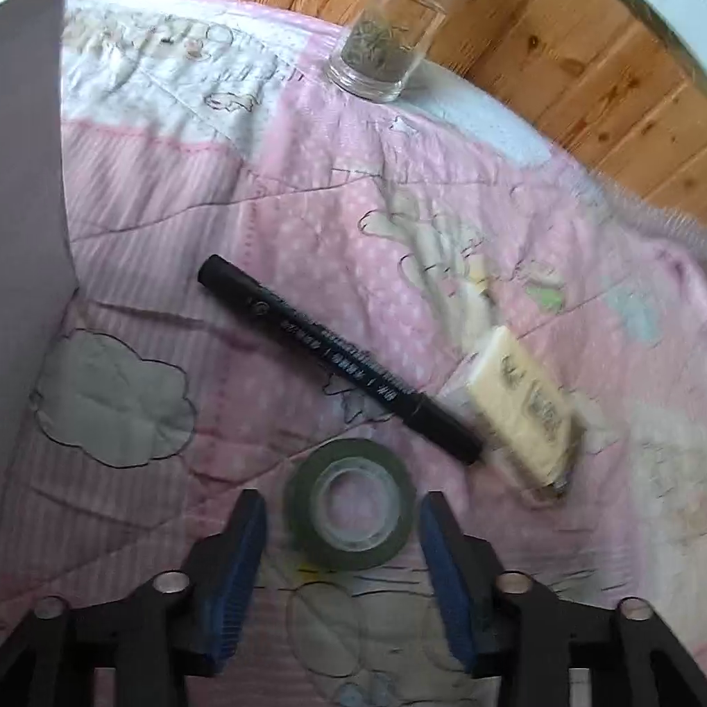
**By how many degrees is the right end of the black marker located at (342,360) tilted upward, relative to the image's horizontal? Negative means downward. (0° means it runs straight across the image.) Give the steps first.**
Ends: right (483,455); left (200,266)
Result: -34

